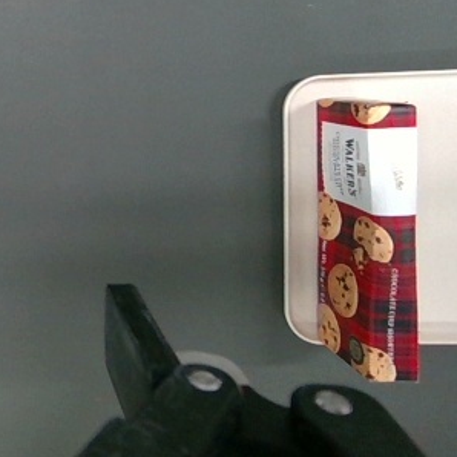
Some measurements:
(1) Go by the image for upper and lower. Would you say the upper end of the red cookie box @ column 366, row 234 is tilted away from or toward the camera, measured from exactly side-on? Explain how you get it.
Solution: Ends: upper column 364, row 99; lower column 369, row 379
Axis, lower to upper (right, down, forward): (0.03, -0.98, -0.17)
Result: Toward.
